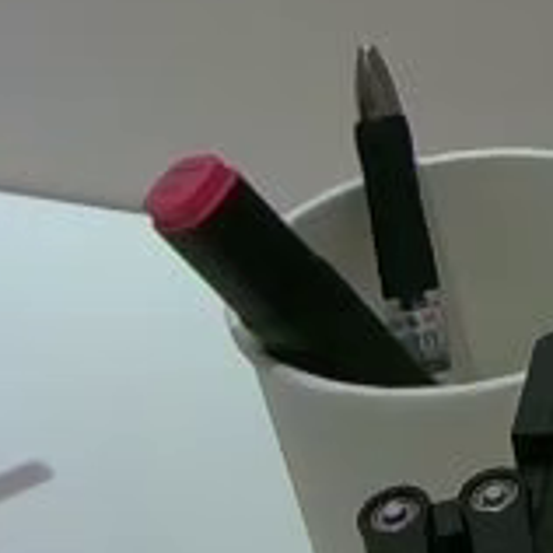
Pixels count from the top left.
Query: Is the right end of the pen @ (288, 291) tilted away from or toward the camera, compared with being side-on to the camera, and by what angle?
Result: away by 36°
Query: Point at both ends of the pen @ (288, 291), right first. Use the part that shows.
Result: (413, 400) and (161, 178)
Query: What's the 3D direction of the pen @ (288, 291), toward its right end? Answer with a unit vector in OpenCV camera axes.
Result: x=0.60, y=0.56, z=0.58
